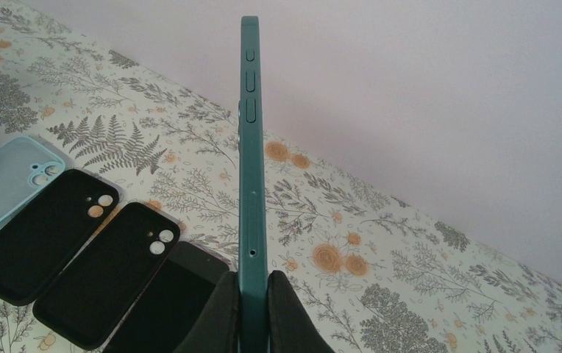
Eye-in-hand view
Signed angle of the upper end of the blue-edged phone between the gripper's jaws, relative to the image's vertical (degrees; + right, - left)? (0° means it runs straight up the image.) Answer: -1
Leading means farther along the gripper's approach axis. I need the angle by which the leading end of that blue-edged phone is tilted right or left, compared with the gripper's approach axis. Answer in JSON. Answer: {"direction": "left", "degrees": 2}
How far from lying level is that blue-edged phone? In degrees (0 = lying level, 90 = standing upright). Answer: 7 degrees
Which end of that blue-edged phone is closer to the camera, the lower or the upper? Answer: the lower end
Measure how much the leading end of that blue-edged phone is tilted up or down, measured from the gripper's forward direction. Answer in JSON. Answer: {"direction": "up", "degrees": 36}
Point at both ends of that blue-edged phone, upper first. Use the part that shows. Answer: (249, 16) and (255, 352)
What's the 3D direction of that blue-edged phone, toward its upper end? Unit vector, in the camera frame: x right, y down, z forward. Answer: (-0.06, -0.87, 0.48)
